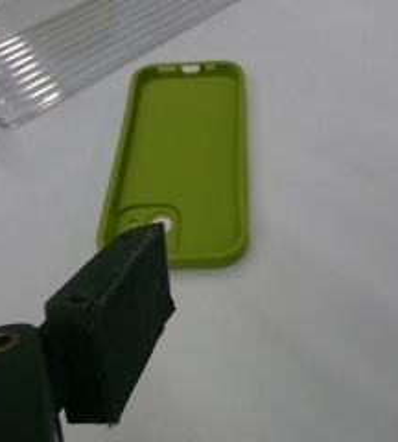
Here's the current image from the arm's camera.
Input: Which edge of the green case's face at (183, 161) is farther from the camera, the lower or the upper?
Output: the upper edge
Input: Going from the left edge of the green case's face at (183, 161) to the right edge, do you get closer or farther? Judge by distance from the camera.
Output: closer
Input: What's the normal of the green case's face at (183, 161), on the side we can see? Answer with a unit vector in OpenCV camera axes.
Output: (-0.17, -0.53, -0.83)
